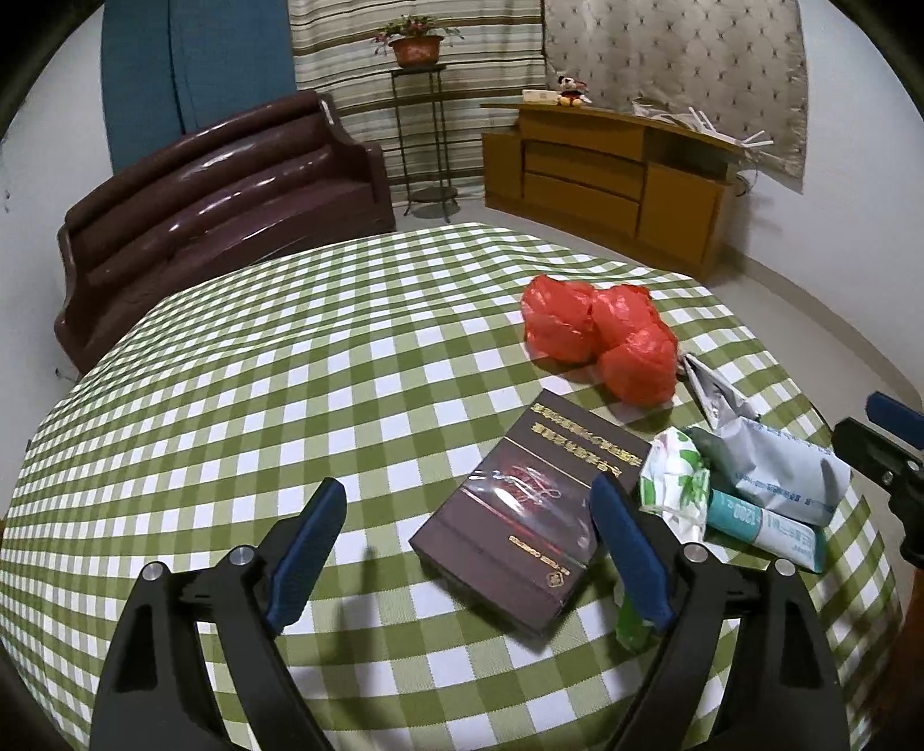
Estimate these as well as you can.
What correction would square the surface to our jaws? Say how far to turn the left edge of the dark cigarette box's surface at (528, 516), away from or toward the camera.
Turn it toward the camera by 5 deg
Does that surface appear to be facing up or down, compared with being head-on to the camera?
Up
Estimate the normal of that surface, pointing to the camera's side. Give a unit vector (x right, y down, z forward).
[-0.08, -0.71, -0.70]
